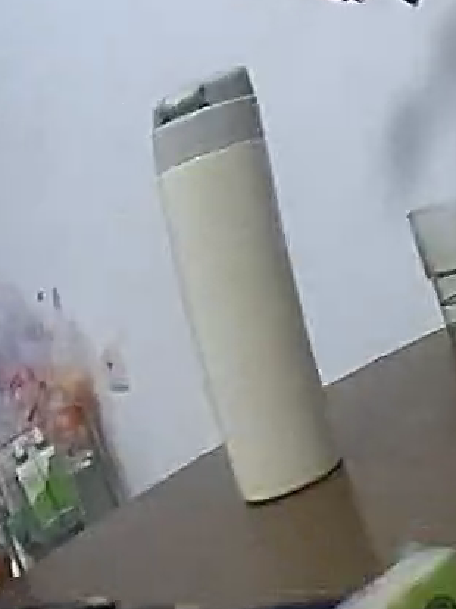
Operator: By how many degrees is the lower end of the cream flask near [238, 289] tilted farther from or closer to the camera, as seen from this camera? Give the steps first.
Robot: Ends: lower [293, 496]; upper [201, 80]
Axis, upper to lower (right, down, forward): x=0.29, y=0.95, z=0.09
Result: 5 deg farther
